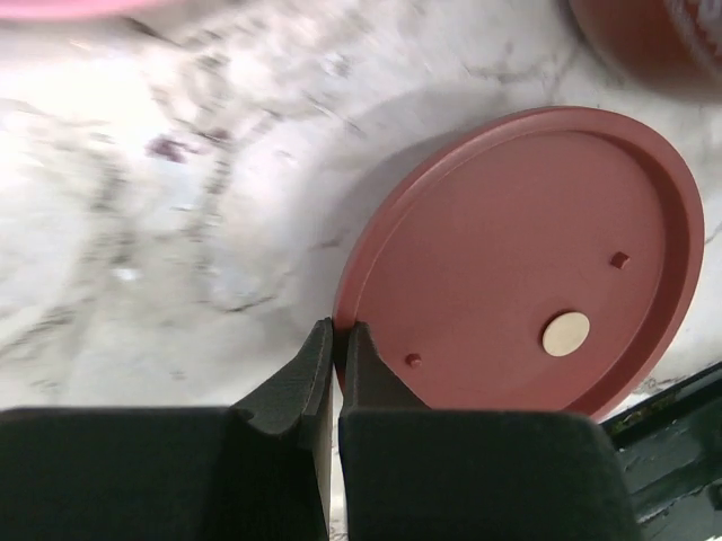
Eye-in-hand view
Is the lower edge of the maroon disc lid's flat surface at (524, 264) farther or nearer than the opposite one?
Farther.
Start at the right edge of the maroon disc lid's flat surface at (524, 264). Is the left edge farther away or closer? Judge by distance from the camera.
Closer.
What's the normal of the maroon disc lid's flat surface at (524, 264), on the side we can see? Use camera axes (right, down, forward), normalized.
[0.22, 0.42, -0.88]
